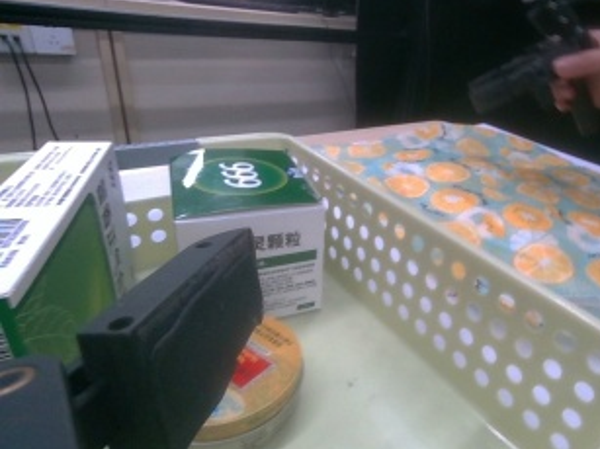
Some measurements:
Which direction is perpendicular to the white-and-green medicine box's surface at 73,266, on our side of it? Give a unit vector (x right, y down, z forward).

[0.99, -0.06, 0.12]

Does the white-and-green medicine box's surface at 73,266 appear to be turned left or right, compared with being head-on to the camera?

right

